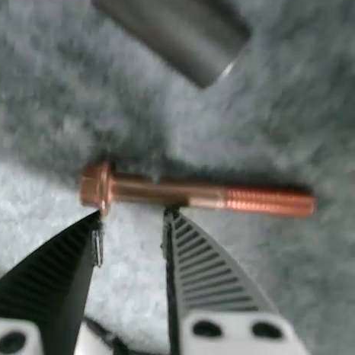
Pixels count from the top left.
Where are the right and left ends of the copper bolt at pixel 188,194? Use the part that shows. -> 315,205 and 79,185
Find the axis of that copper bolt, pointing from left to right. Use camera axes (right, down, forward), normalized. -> (1.00, 0.08, 0.00)
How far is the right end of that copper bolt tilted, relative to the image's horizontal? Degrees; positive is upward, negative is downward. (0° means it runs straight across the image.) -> -5
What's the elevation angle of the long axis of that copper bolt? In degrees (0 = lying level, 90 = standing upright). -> 1°
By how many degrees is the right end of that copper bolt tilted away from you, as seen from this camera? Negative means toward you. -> 2
